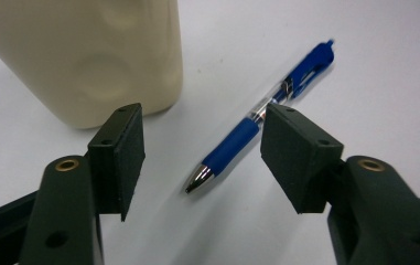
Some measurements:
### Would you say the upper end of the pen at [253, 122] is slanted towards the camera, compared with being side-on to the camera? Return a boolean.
false

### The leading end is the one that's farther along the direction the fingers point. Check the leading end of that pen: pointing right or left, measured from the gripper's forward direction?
right

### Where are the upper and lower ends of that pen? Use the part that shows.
[332, 41] and [185, 191]

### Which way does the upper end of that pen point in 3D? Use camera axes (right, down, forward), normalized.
(0.67, -0.63, 0.39)

